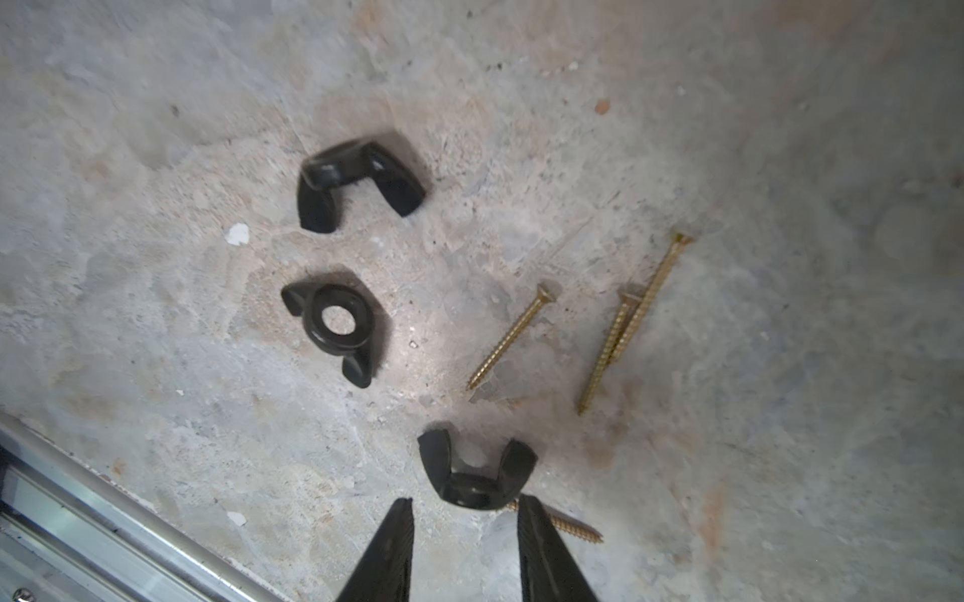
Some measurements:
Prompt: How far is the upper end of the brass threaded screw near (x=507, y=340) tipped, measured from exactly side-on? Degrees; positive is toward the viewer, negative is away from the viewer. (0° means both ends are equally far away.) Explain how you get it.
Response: Ends: upper (x=548, y=290); lower (x=467, y=389)
Axis, lower to upper (right, down, forward): (0.60, -0.75, -0.28)
Result: 19

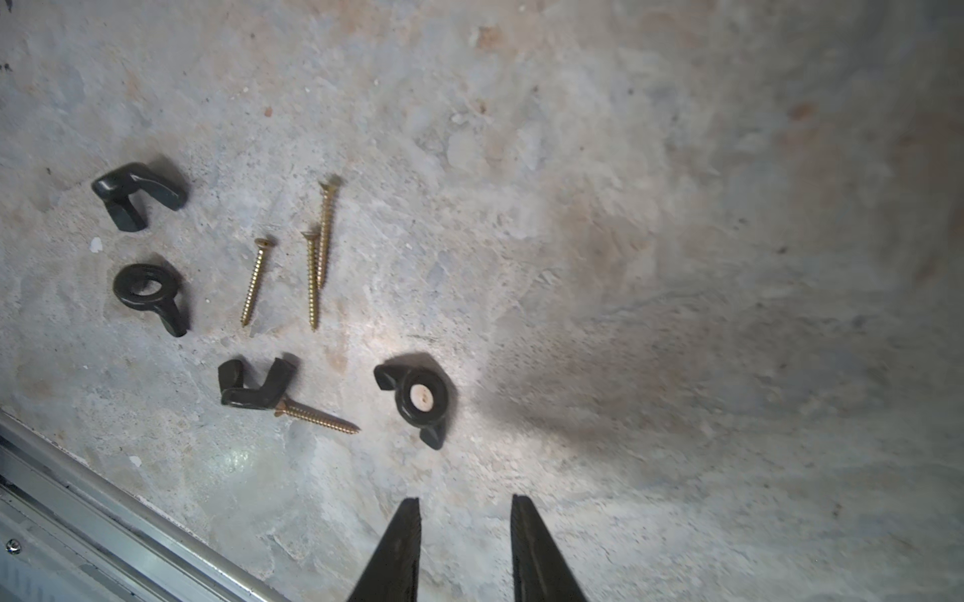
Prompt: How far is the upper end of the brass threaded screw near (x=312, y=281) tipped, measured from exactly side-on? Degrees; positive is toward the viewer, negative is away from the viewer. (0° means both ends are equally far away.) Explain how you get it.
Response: Ends: upper (x=312, y=231); lower (x=313, y=330)
Axis, lower to upper (right, down, forward): (0.13, -0.97, -0.23)
Result: 12

